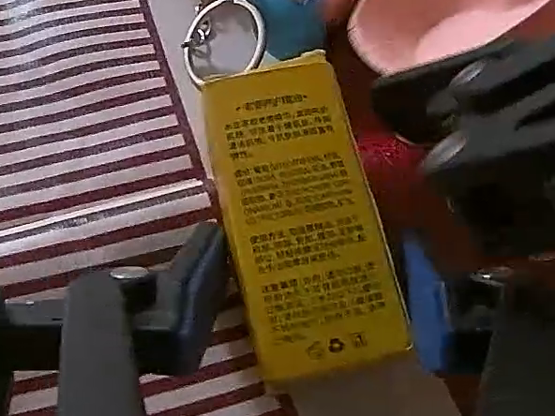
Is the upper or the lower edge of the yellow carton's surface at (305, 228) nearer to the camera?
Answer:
lower
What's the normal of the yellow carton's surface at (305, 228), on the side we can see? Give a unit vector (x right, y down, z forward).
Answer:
(-0.02, -0.30, -0.95)
